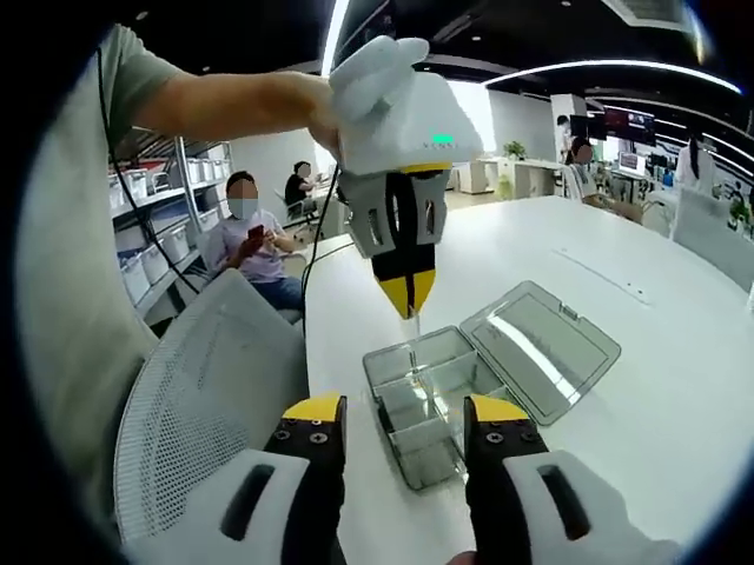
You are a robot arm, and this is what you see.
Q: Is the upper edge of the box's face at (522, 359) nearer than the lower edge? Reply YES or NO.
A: NO
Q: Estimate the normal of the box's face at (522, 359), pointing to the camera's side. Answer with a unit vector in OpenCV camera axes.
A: [-0.48, -0.73, -0.49]
